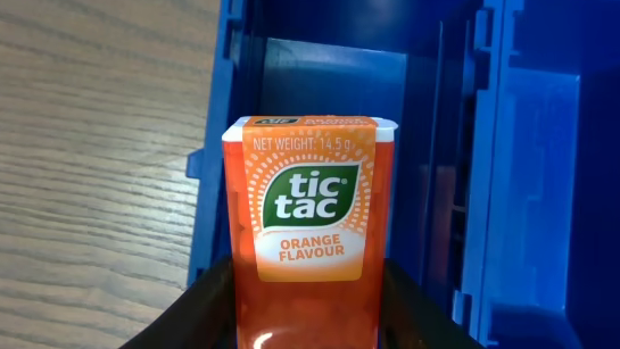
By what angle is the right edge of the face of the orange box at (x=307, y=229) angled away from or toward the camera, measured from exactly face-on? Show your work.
Normal (right, down, forward): (0.03, 0.25, -0.97)
Result: away by 2°
